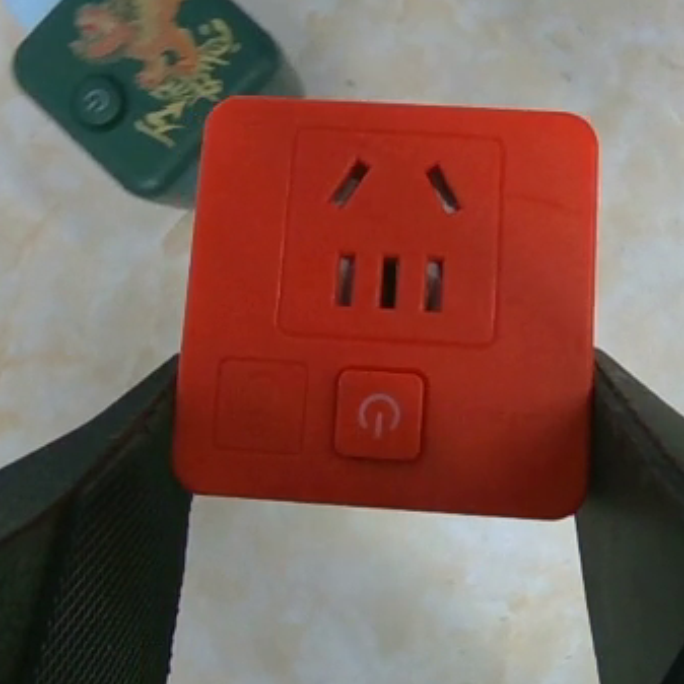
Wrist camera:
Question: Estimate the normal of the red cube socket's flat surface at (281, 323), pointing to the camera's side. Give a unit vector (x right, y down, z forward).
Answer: [-0.07, -0.09, -0.99]

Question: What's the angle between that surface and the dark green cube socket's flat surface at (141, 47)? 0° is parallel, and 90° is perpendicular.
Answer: 10 degrees

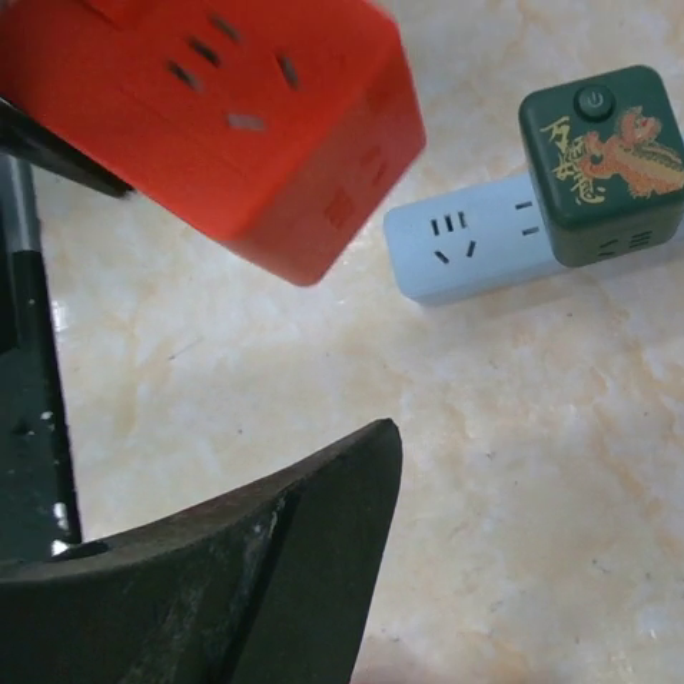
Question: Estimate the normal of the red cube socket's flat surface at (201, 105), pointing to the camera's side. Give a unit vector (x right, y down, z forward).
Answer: [-0.20, -0.06, -0.98]

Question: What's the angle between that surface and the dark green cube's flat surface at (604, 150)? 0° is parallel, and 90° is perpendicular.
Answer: 11 degrees

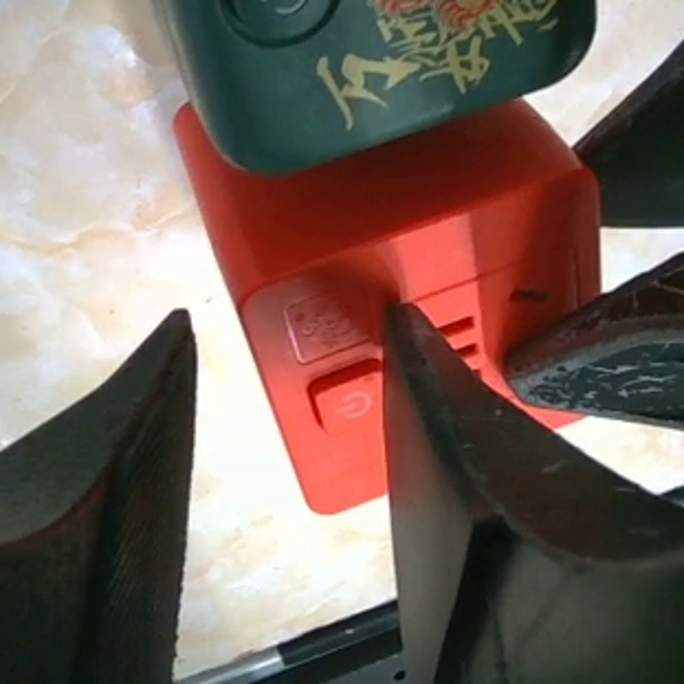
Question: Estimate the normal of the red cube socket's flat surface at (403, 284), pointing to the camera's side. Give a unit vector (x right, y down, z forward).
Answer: [0.28, 0.60, -0.75]

